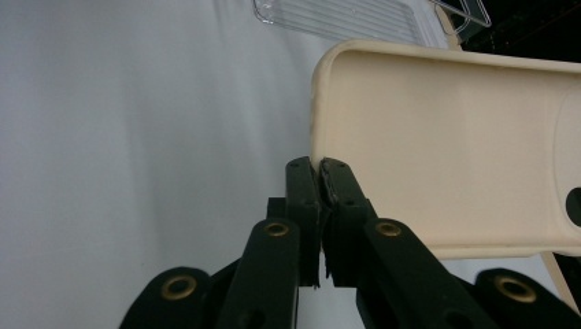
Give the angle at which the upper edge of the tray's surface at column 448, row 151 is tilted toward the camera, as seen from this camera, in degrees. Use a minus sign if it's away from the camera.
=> 2
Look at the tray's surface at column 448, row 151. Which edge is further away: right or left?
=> Right
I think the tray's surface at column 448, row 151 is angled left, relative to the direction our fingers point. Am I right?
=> No
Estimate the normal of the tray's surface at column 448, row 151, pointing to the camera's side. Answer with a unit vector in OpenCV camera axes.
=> x=0.18, y=0.07, z=-0.98
